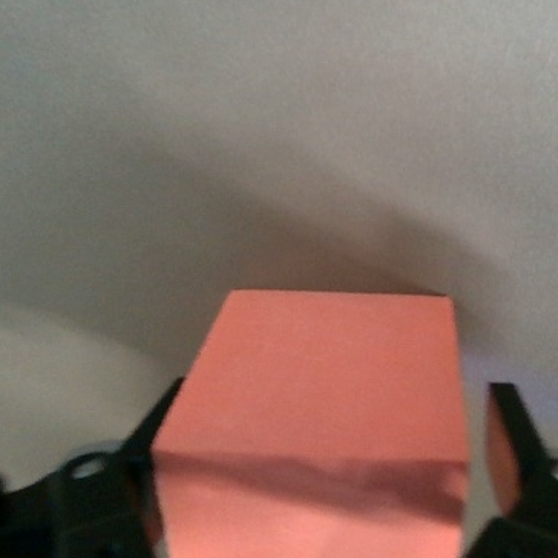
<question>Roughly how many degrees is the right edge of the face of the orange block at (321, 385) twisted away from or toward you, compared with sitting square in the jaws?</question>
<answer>away by 2°</answer>
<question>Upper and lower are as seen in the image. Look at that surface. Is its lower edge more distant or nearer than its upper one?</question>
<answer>nearer</answer>
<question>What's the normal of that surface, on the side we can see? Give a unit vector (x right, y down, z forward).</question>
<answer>[-0.05, -0.87, -0.49]</answer>
